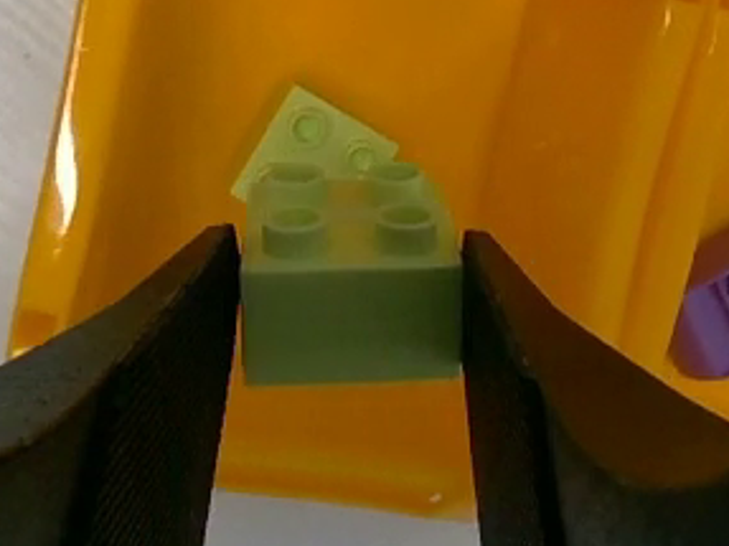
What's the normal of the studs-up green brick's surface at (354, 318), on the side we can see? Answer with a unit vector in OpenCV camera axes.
x=0.06, y=0.51, z=-0.86
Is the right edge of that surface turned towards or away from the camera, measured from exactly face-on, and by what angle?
4° away
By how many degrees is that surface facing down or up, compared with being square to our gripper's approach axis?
28° up
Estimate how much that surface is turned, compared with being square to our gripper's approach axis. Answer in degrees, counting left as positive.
-6
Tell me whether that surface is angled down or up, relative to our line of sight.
Down
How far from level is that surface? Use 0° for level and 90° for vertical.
15°
